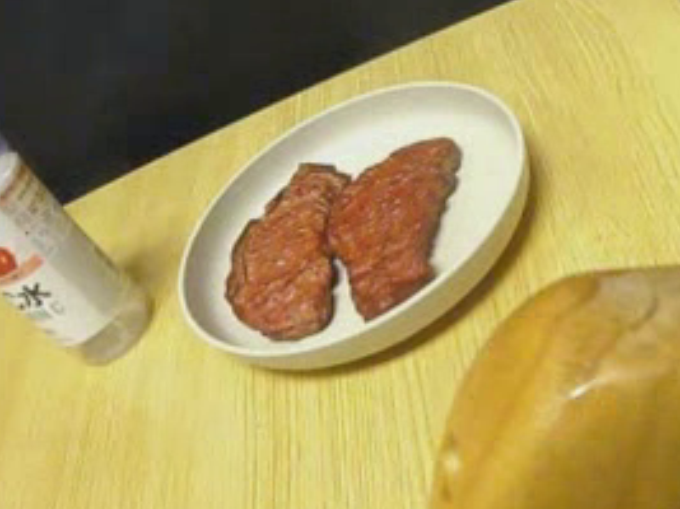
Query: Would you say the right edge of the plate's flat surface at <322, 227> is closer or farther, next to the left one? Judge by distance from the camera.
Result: closer
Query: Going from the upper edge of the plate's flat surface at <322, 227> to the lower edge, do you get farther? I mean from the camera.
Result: no
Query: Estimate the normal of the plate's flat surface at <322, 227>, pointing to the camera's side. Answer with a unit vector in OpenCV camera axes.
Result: (-0.50, -0.61, -0.61)
